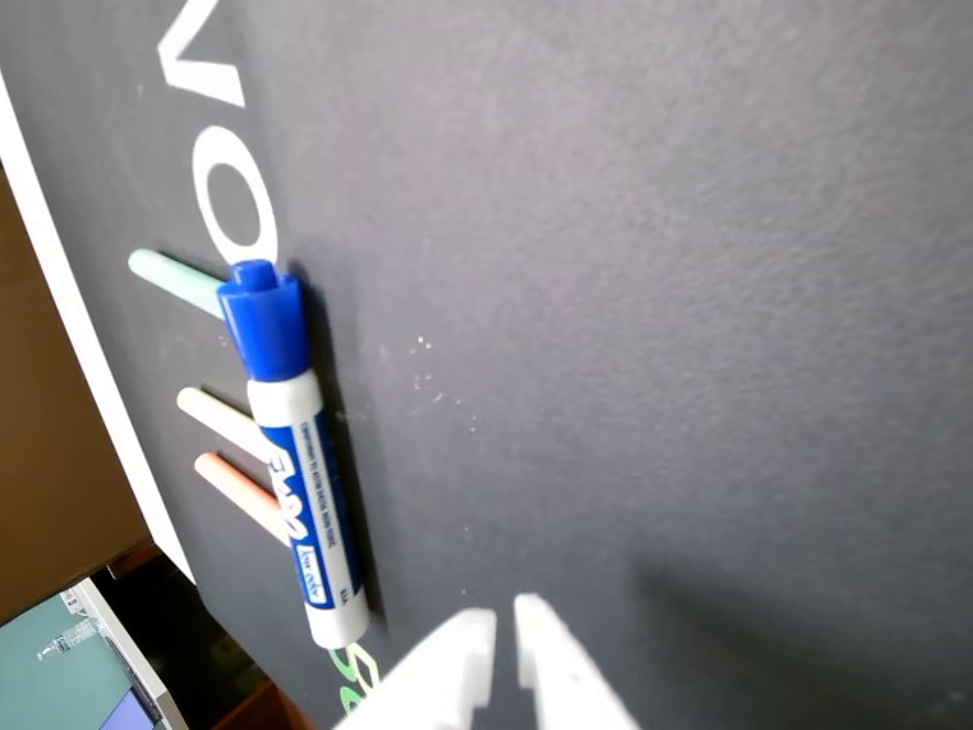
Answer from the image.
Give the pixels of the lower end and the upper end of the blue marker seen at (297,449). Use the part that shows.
(347,645) and (249,261)
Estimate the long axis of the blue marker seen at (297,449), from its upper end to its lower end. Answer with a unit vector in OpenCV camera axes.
(0.07, 0.91, 0.40)
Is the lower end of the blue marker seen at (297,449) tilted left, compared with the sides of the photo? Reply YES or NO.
NO
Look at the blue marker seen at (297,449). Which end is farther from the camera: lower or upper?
Lower.
